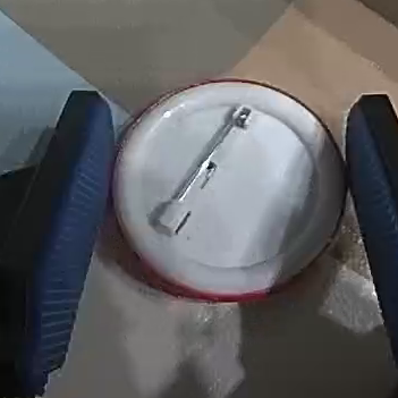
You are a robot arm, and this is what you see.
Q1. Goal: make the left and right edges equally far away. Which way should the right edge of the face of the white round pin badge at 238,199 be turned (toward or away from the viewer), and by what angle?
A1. turn it 4 deg toward the viewer

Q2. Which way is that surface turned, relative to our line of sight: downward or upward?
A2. upward

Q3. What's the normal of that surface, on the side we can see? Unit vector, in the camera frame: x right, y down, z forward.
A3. [0.02, -0.21, -0.98]

